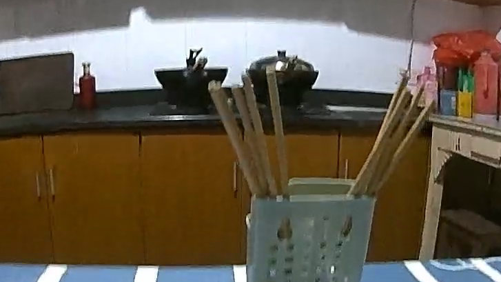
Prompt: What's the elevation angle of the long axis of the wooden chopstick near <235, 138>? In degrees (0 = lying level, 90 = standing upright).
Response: 63°

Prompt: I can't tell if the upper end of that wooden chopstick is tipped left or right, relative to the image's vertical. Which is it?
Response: Left

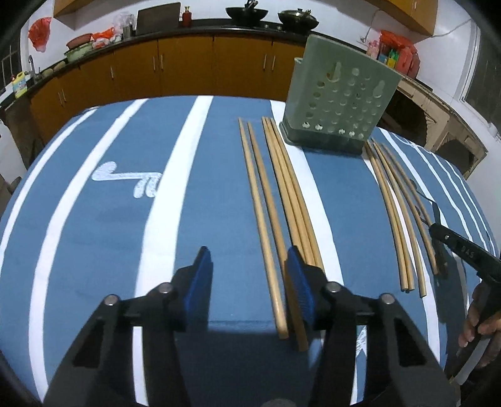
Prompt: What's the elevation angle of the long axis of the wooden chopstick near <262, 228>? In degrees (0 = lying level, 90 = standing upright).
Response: 1°

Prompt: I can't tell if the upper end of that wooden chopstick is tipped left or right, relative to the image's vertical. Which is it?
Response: Left

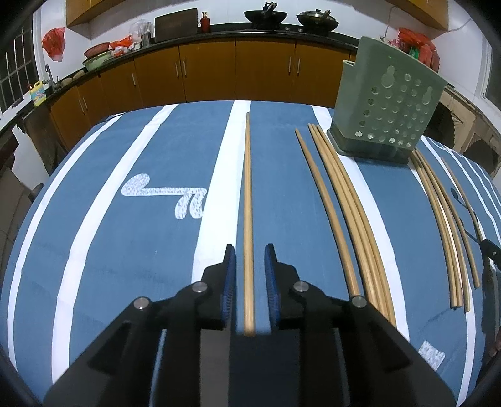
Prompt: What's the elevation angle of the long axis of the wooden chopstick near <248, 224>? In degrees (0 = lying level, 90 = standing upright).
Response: 0°

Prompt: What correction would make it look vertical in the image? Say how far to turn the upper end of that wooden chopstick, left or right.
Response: 0°

